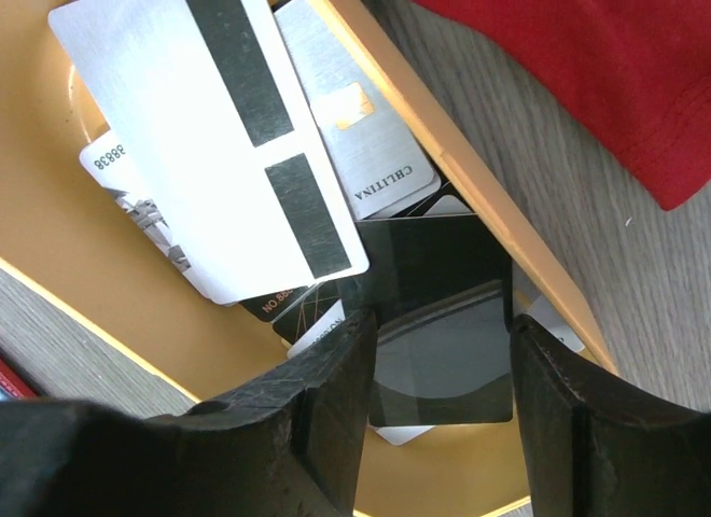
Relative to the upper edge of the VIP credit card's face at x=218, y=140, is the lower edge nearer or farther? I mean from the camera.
Farther.
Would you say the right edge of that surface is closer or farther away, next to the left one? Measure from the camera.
Closer.
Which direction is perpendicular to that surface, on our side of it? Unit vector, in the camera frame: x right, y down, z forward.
[-0.21, 0.47, -0.86]
